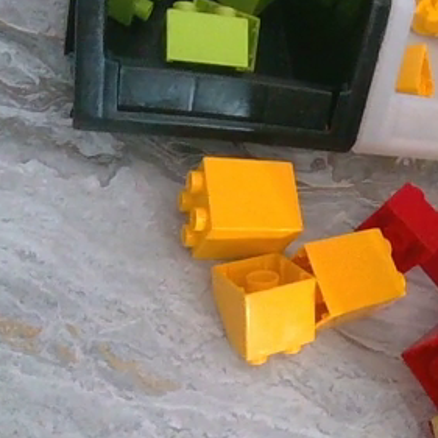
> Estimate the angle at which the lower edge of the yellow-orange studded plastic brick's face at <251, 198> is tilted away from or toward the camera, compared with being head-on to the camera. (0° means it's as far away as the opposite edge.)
toward the camera by 26°
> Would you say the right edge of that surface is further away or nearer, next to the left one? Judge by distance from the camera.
further away
